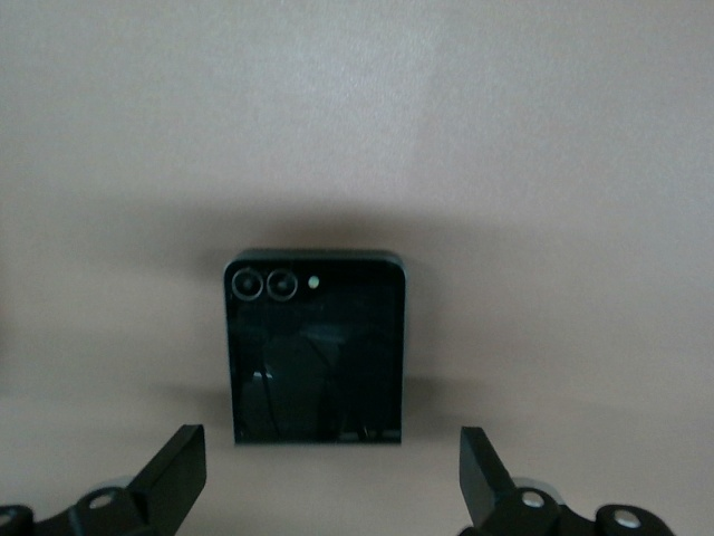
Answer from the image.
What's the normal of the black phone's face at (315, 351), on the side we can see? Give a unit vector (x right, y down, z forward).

x=0.02, y=0.23, z=-0.97

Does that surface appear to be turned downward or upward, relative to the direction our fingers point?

downward

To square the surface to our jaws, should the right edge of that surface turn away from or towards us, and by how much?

turn it towards us by 2°

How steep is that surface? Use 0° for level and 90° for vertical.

1°

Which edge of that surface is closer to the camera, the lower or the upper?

the upper edge

